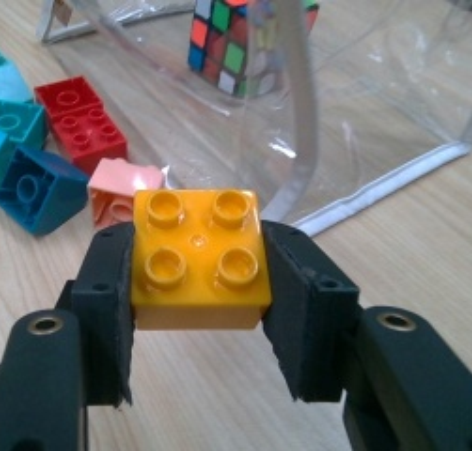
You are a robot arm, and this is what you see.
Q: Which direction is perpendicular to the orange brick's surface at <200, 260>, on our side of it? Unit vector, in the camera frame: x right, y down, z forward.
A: [0.13, -0.59, -0.80]
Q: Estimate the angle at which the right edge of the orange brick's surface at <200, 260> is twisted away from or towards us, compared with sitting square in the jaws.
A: Towards by 1 deg
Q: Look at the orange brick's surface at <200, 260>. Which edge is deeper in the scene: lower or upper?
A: Upper
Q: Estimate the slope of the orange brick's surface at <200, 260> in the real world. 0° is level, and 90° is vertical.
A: 4 deg
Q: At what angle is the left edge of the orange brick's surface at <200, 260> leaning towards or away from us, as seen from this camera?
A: Towards by 4 deg
